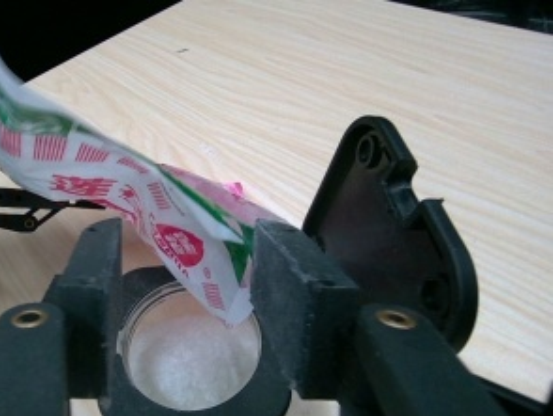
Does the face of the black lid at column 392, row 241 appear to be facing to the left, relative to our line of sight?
yes
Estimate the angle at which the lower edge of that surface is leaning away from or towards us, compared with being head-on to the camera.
away from us by 1°
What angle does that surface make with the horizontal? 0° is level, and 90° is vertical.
82°
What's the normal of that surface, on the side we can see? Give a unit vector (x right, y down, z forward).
[-0.97, 0.00, -0.25]
